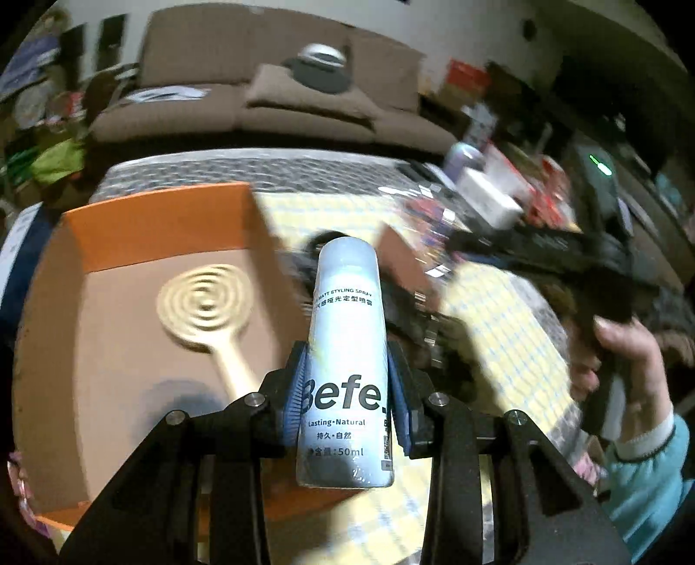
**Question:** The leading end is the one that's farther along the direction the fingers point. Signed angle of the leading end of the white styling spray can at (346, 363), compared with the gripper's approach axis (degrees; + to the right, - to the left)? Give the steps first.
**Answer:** Ends: upper (348, 237); lower (343, 488)
Axis, lower to upper (right, down, forward): (0.02, -0.78, 0.63)
Fingers: (-0.02, -0.27, 0.96)
Result: 2

